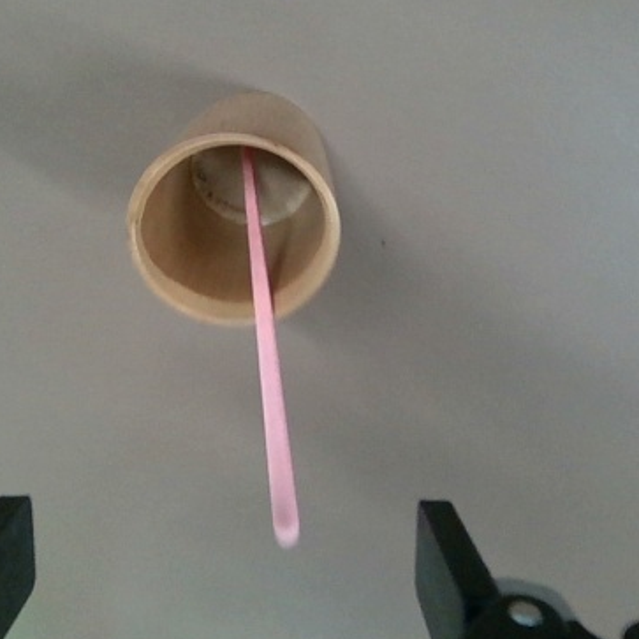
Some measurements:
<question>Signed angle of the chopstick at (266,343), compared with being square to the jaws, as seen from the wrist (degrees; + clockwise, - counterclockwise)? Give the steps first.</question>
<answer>Ends: upper (245,148); lower (288,548)
Axis, lower to upper (right, down, forward): (-0.14, -0.83, 0.55)
Fingers: (-0.07, -0.19, 0.98)
Result: -7</answer>
